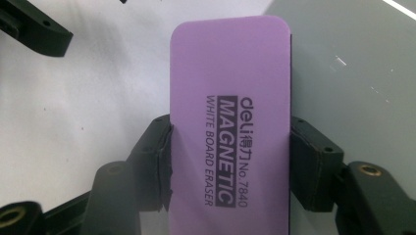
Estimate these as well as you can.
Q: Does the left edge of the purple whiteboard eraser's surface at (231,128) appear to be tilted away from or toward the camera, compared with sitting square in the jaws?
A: away
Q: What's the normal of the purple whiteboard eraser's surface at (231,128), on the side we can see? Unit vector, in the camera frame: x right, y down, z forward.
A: (-0.17, -0.02, -0.99)
